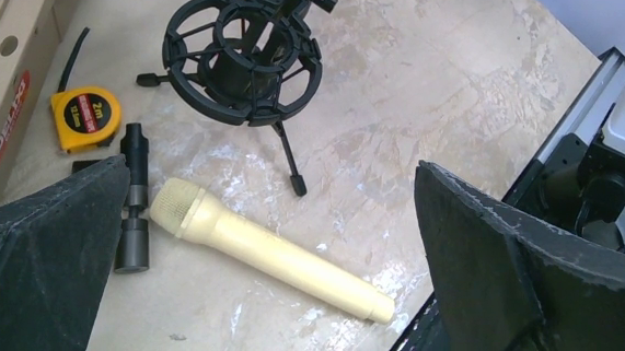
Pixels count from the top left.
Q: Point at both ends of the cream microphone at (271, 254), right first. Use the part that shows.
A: (392, 317) and (158, 194)
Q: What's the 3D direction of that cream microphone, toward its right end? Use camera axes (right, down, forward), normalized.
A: (0.84, 0.47, 0.28)
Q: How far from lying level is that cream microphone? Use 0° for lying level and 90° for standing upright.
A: 7 degrees
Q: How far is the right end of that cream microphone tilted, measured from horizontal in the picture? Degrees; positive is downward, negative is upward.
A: 28
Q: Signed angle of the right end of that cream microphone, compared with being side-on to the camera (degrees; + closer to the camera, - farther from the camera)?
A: -17
